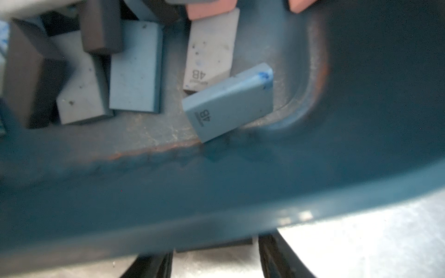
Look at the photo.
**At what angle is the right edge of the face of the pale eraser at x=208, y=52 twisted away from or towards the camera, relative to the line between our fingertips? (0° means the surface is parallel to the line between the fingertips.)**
away by 1 degree

